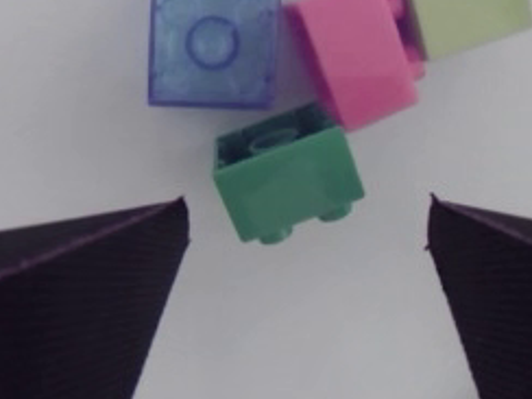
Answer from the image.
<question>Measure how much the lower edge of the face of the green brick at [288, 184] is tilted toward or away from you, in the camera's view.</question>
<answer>away from me by 20°</answer>
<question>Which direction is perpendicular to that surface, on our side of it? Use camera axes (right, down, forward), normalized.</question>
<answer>(0.08, 0.37, -0.93)</answer>
